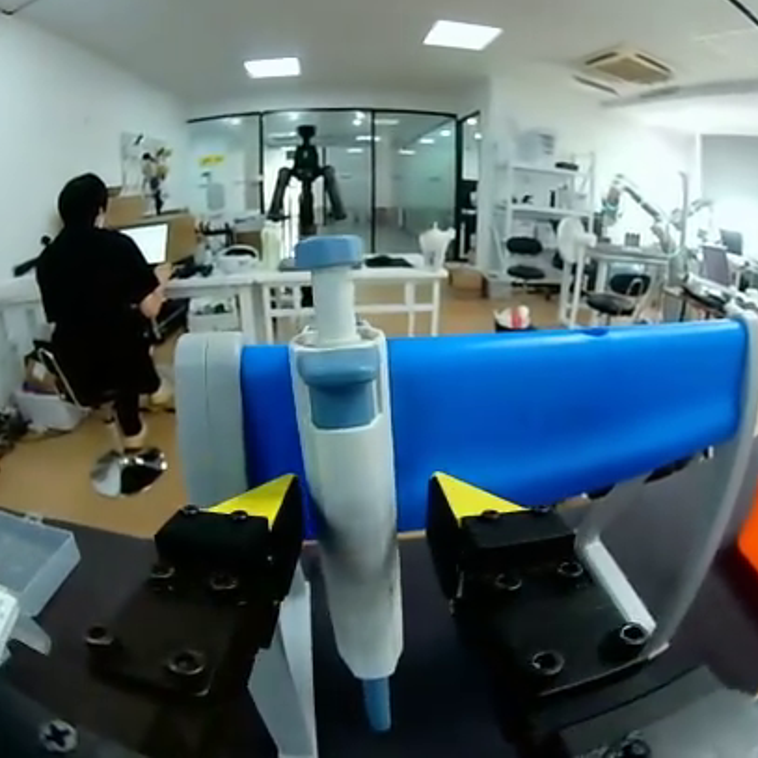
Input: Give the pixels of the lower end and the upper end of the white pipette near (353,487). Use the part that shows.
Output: (385,730) and (328,234)
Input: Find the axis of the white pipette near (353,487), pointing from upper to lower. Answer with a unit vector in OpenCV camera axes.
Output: [0.09, 0.99, 0.12]
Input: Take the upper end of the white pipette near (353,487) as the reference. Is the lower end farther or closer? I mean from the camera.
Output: Farther
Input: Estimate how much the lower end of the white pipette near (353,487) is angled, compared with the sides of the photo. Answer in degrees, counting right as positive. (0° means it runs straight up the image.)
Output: 7
